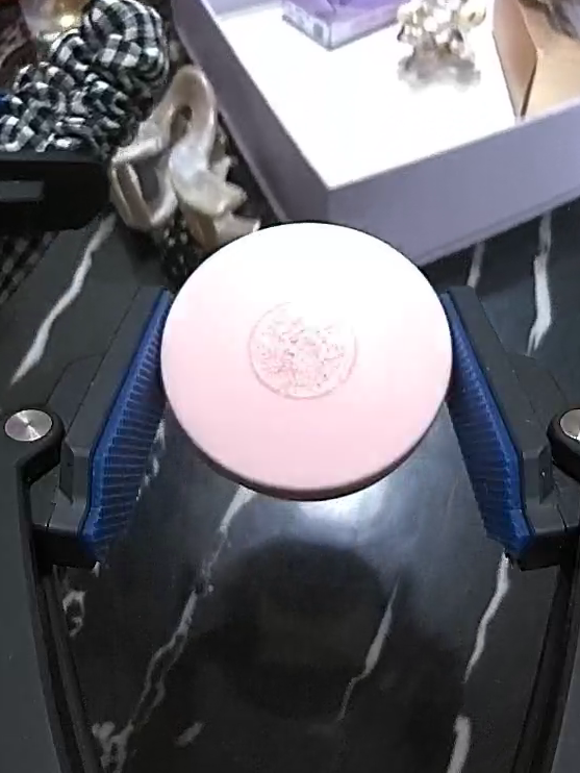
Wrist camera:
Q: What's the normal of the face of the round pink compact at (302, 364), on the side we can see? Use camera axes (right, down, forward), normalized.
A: x=-0.09, y=-0.27, z=-0.96
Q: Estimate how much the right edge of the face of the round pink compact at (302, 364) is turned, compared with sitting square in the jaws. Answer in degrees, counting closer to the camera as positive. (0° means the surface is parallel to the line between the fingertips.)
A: 4
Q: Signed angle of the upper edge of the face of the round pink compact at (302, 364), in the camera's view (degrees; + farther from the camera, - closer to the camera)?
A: 18
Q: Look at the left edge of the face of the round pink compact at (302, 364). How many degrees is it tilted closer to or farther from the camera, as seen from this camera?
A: Farther from the camera by 4 degrees.
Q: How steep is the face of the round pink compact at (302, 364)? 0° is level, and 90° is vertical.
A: 11 degrees.
